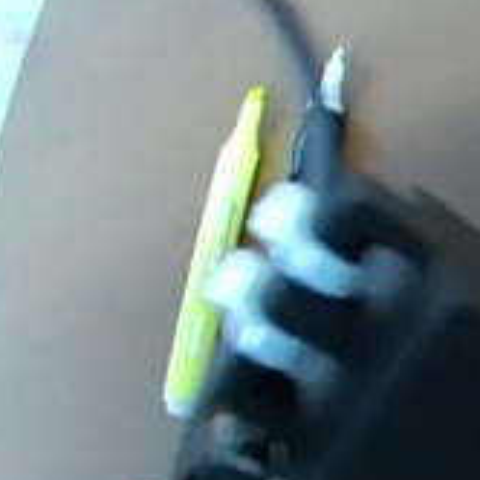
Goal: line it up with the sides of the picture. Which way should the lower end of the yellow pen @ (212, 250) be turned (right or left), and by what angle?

turn it 14° right

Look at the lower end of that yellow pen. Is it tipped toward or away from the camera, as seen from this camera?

toward

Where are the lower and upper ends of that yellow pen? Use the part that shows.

(175, 415) and (259, 87)

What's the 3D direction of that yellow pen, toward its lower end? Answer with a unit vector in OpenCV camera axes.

[-0.22, 0.94, -0.27]

